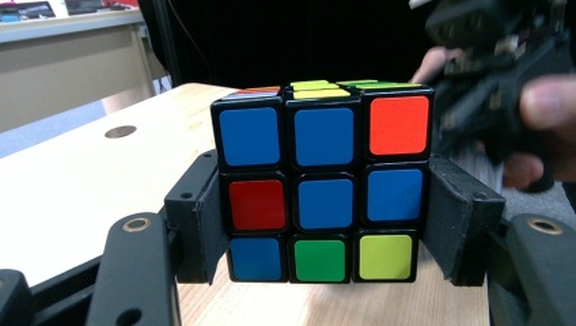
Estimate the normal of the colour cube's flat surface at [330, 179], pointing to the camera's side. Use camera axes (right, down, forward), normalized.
[-0.07, 0.30, -0.95]
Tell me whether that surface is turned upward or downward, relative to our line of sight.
down
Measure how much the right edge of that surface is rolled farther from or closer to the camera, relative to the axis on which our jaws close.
4 degrees closer
